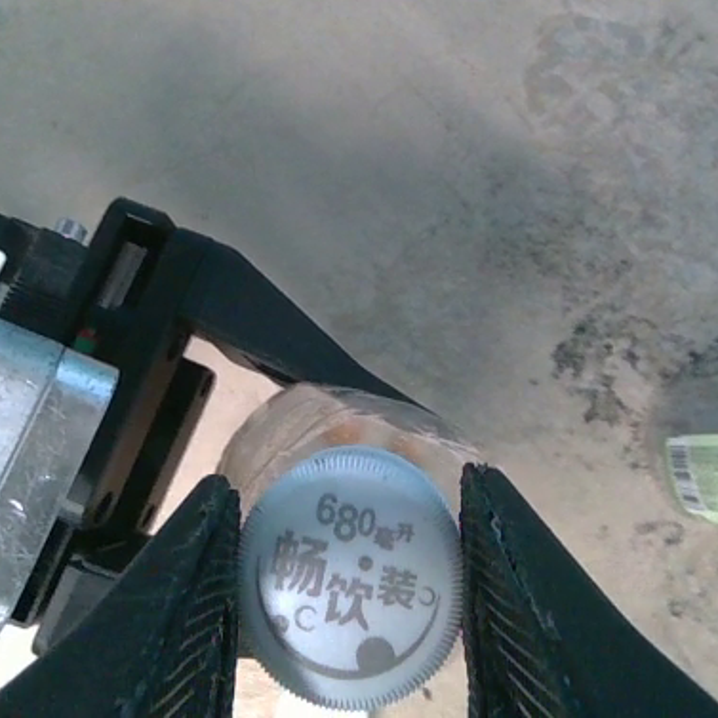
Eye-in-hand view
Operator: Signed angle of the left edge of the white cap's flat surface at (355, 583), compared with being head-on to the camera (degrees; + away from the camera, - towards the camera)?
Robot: -2
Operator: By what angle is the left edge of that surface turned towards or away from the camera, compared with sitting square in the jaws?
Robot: 2 degrees towards the camera
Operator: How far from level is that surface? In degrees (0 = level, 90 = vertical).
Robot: 2 degrees
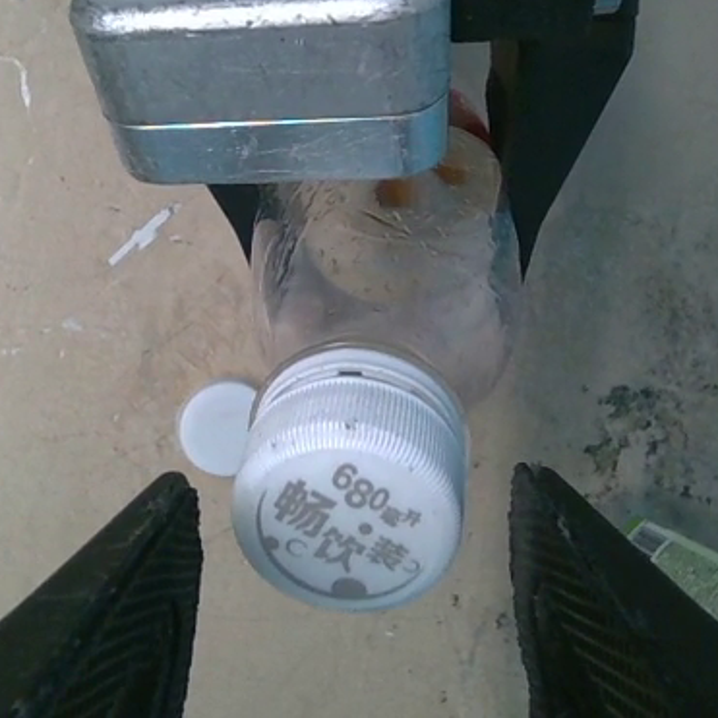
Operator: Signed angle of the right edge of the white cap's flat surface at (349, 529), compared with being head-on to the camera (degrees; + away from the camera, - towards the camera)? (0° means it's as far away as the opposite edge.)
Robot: -6
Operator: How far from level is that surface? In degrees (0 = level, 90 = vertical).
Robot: 29 degrees
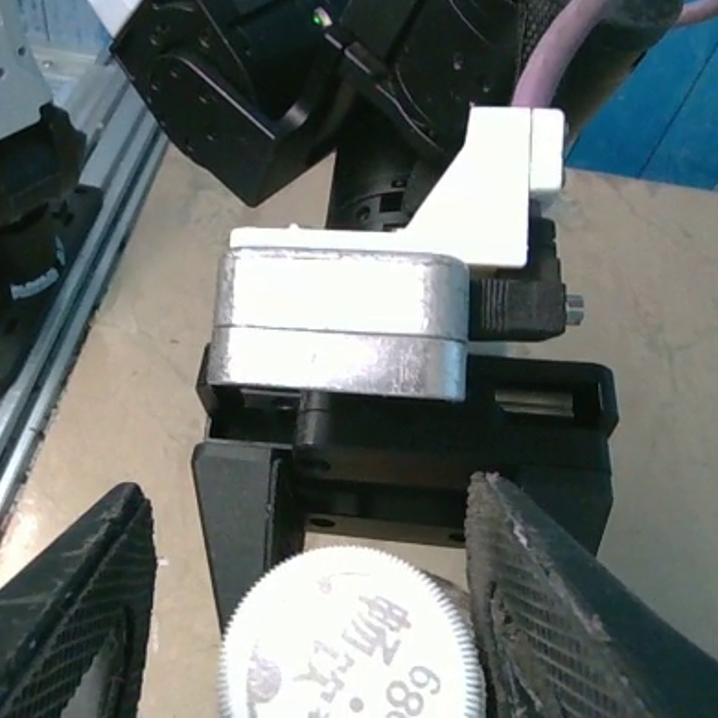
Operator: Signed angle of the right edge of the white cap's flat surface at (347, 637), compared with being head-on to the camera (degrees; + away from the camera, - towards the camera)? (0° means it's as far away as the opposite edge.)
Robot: -2
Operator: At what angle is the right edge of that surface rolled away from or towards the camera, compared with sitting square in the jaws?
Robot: 4 degrees towards the camera
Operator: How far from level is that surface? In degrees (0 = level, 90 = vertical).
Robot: 13 degrees
